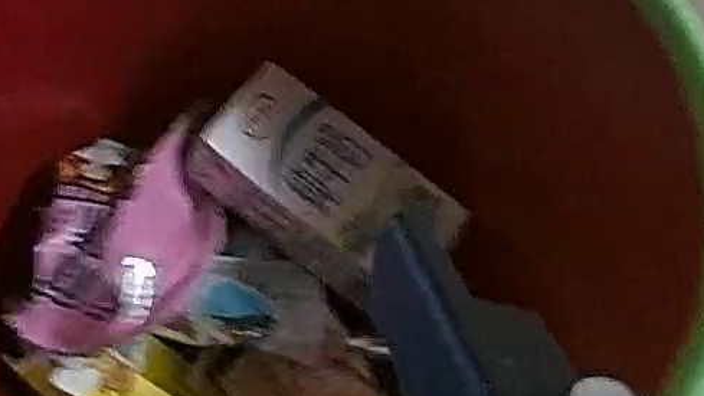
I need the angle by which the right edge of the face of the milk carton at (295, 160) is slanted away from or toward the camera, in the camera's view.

Away by 14 deg

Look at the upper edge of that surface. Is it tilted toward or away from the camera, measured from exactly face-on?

Away

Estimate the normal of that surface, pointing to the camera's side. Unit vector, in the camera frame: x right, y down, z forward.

[0.29, -0.18, -0.94]

